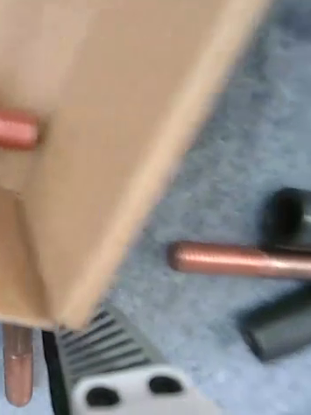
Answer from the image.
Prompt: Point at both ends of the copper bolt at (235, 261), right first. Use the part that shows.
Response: (310, 270) and (168, 253)

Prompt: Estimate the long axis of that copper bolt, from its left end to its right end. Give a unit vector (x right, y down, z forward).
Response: [0.92, 0.12, 0.37]

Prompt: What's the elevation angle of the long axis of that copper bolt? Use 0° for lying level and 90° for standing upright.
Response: 6°

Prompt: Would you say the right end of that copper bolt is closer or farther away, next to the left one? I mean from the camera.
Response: farther away

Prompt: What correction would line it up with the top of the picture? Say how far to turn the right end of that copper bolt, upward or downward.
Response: turn it upward by 7°

